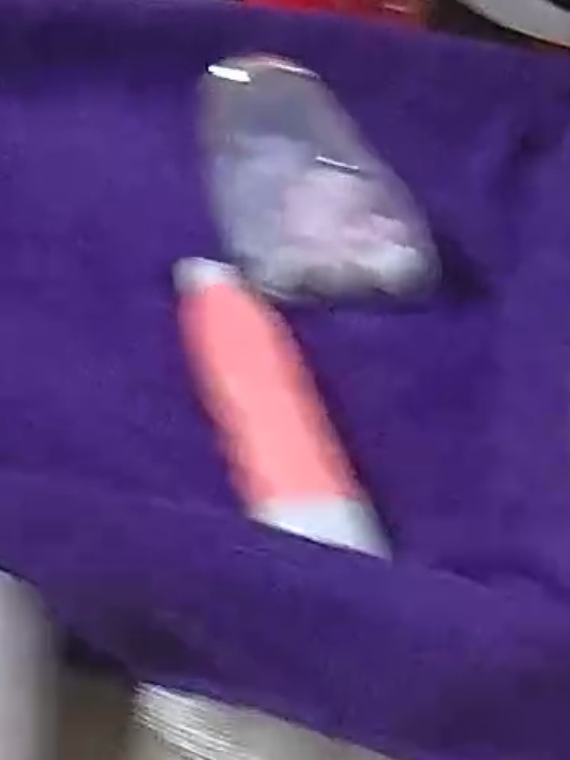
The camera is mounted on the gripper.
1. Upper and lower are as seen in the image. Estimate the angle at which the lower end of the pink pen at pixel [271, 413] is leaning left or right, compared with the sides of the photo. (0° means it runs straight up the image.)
Right by 26°.
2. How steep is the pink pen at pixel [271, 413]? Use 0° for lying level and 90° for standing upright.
2°.
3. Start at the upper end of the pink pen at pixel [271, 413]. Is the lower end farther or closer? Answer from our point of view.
Closer.
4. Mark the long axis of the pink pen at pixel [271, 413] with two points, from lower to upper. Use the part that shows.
[344, 574] and [191, 256]
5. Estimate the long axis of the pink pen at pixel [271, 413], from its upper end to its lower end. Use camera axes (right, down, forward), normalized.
x=0.30, y=0.60, z=-0.74
